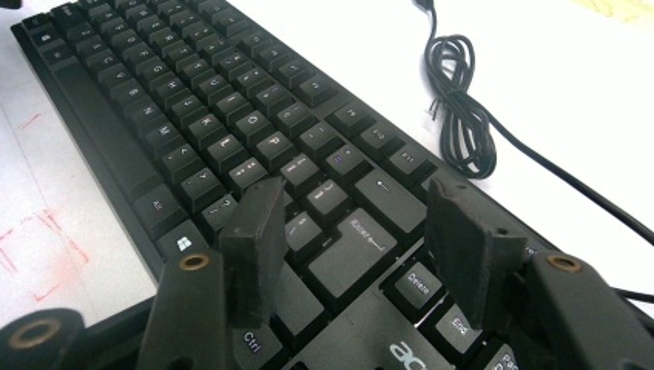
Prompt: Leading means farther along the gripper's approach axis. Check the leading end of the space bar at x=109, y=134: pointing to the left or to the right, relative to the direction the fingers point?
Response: To the left.

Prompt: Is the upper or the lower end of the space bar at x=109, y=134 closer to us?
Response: The lower end.

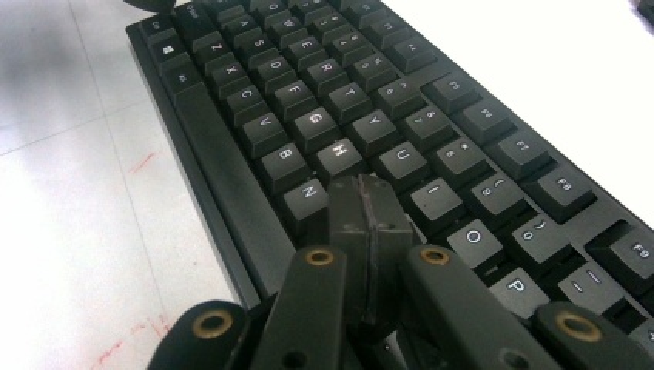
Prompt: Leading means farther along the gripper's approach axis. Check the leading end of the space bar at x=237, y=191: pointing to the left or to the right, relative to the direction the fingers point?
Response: To the left.

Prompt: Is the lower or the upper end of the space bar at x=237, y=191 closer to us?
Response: The lower end.

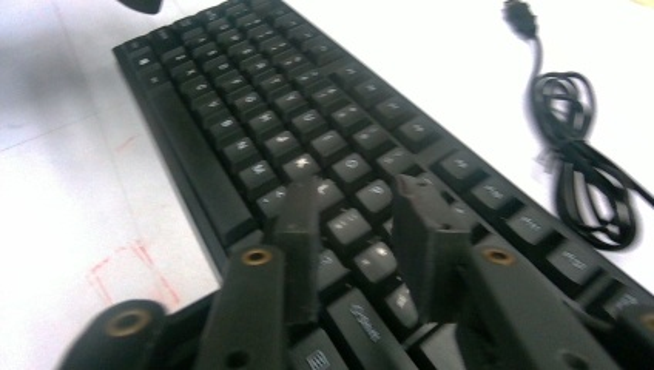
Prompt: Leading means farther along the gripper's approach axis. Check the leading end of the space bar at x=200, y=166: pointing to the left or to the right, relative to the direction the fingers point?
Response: To the left.

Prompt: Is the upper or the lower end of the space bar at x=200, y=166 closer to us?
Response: The lower end.

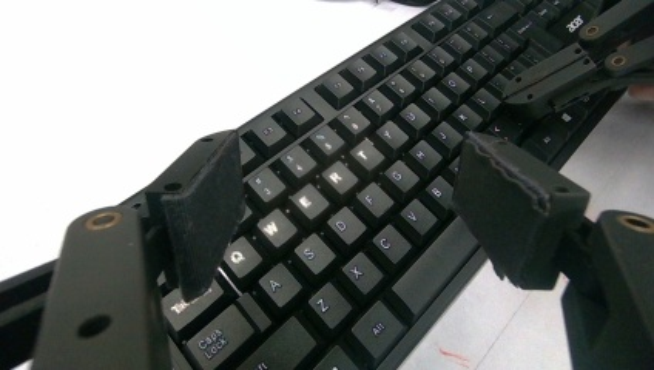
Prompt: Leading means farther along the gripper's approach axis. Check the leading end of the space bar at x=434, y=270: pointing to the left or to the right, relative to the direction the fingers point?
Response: To the right.

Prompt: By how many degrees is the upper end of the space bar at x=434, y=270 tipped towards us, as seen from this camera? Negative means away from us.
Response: -27

